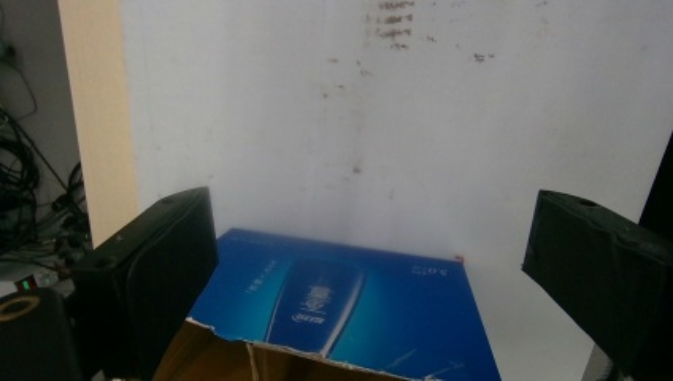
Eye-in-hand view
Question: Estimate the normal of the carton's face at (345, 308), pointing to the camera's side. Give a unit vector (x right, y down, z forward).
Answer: (0.09, -0.95, -0.29)

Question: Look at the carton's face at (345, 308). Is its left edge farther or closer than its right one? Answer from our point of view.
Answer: Closer.

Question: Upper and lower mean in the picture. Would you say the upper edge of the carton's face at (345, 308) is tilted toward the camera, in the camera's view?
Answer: No.

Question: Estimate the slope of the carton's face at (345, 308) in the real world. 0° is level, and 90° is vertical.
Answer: 90°.

